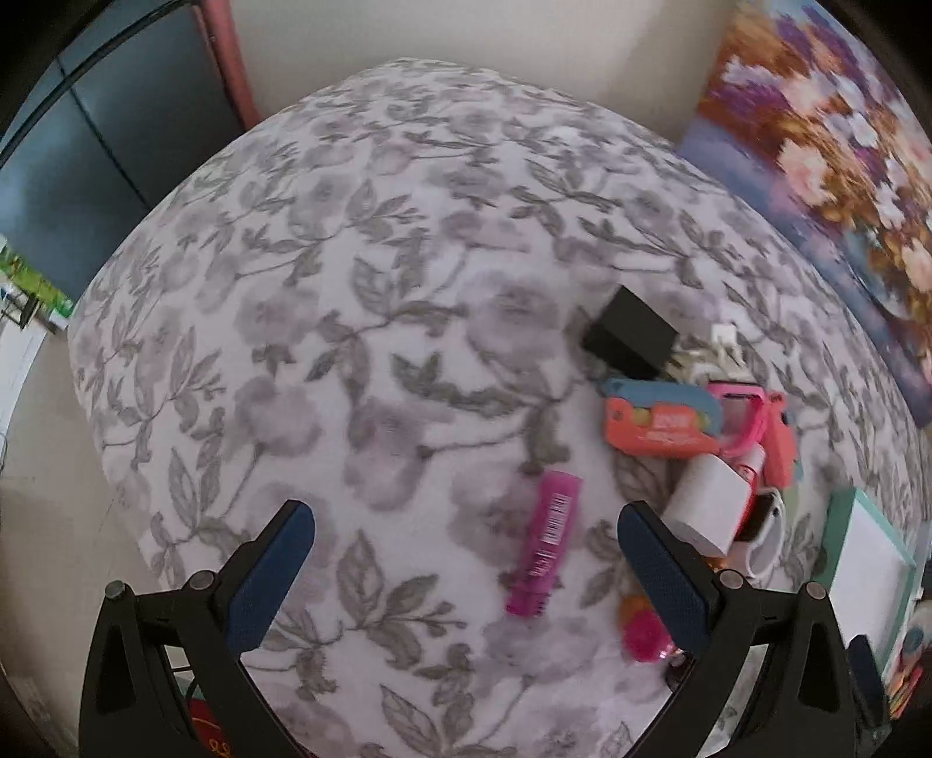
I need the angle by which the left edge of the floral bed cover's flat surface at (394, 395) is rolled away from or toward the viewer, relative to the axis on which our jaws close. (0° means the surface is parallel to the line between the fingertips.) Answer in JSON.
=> {"direction": "away", "degrees": 1}
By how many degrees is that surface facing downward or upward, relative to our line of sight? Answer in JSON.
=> {"direction": "up", "degrees": 20}
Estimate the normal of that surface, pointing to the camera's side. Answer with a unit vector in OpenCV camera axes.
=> [0.00, -0.37, -0.93]
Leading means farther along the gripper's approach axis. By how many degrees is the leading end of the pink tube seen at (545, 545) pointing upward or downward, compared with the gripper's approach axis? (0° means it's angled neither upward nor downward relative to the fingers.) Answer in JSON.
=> {"direction": "up", "degrees": 56}
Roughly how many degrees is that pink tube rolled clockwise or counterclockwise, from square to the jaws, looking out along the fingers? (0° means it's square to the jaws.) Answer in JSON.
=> {"direction": "CW", "degrees": 20}
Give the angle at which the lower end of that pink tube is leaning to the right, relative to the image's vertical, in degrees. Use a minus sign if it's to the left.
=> -16
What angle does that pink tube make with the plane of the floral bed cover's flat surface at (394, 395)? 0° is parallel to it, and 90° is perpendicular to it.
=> 0 degrees
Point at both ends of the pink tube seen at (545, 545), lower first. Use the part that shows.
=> (522, 618) and (564, 471)
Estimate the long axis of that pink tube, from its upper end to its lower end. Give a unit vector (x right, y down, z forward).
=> [-0.29, 0.88, -0.36]
